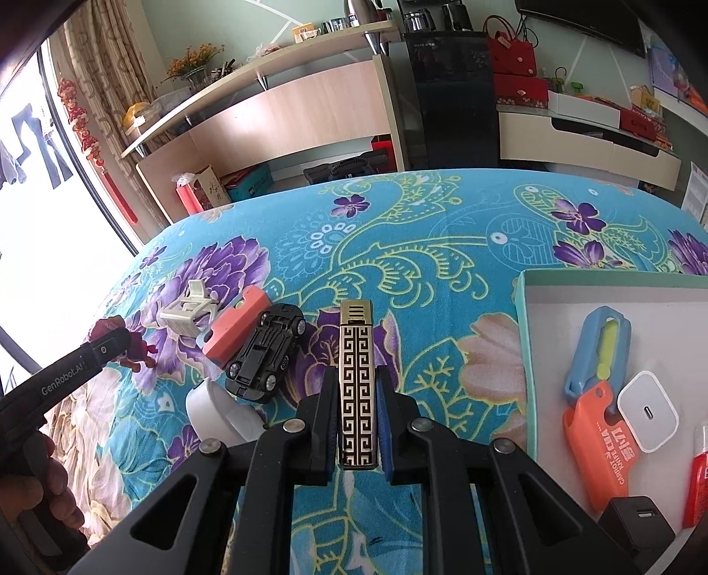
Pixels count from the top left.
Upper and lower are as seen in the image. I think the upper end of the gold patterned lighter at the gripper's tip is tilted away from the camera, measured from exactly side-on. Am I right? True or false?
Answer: True.
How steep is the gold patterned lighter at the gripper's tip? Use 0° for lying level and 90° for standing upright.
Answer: 3 degrees.
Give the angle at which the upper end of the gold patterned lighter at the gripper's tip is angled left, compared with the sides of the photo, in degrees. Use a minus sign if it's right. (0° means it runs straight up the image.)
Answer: 1
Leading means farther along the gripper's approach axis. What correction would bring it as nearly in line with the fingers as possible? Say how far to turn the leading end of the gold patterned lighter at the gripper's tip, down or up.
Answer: Turn it 39 degrees down.
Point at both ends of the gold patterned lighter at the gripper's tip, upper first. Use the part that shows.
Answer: (356, 299) and (359, 470)
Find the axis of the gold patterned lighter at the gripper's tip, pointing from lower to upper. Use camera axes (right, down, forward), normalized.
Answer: [-0.02, -0.77, 0.63]
